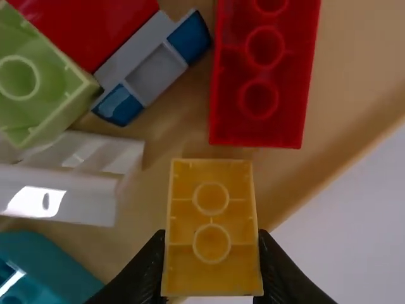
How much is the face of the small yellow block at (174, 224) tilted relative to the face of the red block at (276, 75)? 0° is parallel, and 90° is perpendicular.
39 deg.
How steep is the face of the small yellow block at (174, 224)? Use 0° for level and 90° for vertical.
41 deg.
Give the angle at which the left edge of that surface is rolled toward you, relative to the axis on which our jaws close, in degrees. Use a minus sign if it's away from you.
0
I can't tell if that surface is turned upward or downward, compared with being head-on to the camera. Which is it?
Upward.
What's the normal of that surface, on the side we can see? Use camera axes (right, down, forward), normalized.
(-0.02, -0.49, -0.87)
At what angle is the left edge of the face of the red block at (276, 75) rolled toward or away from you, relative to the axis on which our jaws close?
Toward me by 2 deg.
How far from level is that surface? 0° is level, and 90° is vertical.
4 deg.
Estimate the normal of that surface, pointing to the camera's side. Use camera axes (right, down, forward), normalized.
(0.01, 0.17, -0.99)
